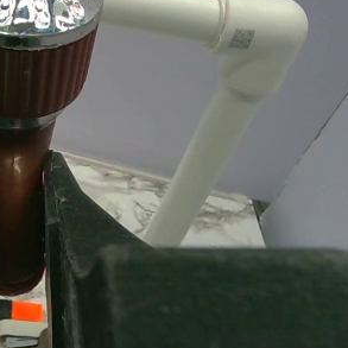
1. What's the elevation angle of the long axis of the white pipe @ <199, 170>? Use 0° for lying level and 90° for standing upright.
89°
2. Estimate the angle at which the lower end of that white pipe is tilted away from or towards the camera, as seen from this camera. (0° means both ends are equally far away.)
away by 38°
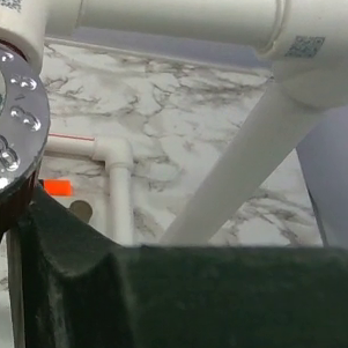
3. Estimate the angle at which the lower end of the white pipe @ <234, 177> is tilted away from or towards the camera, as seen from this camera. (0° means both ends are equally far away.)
away by 50°
